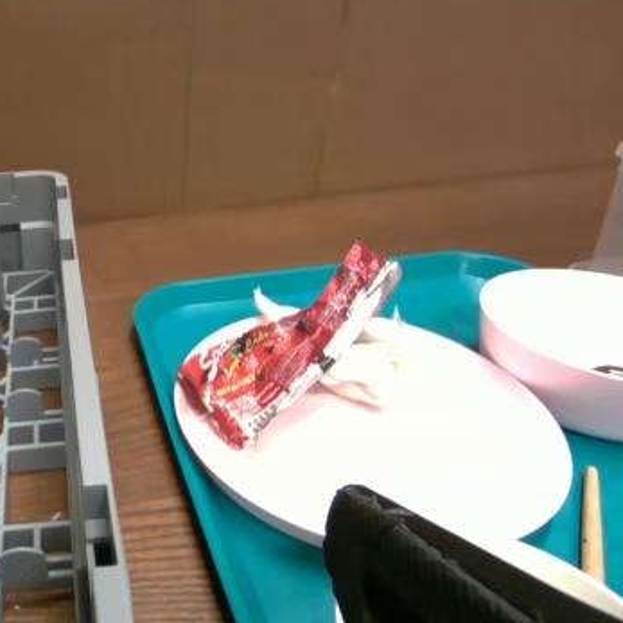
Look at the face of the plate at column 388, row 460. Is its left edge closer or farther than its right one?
closer

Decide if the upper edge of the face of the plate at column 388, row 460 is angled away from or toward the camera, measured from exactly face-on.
away

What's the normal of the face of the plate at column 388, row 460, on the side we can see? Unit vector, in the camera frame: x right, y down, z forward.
[0.11, -0.85, -0.51]

